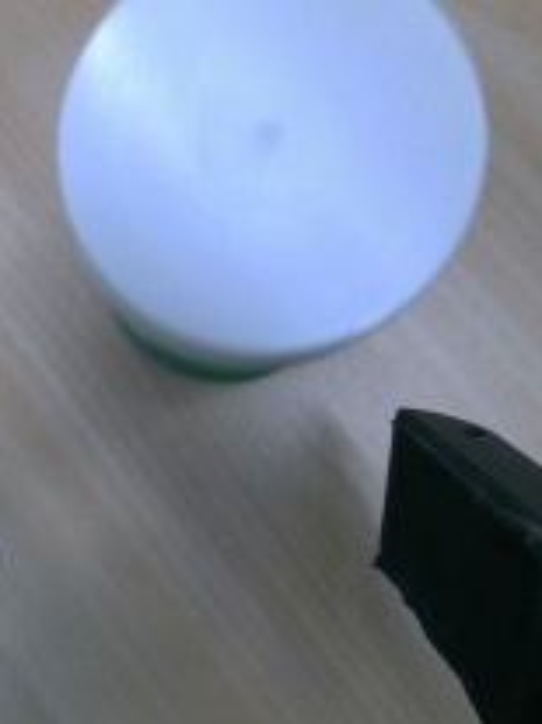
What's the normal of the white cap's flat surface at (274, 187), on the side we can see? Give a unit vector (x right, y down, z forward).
x=0.14, y=-0.06, z=-0.99
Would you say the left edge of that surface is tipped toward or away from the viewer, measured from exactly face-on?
toward the viewer
